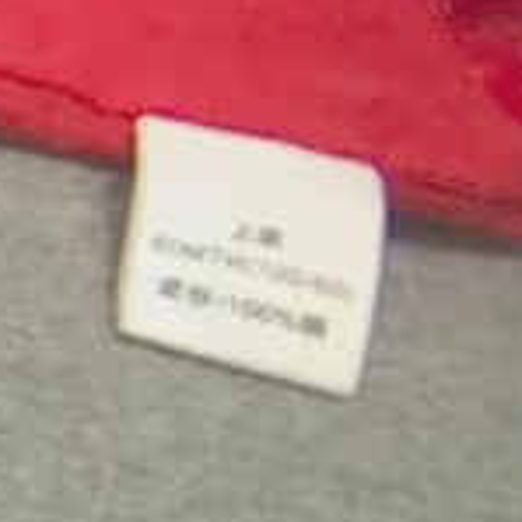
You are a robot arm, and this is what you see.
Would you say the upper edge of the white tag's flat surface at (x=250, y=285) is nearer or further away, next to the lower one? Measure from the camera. Further away.
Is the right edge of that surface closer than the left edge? No.
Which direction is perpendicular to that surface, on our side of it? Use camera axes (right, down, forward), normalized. (0.54, -0.61, -0.58)
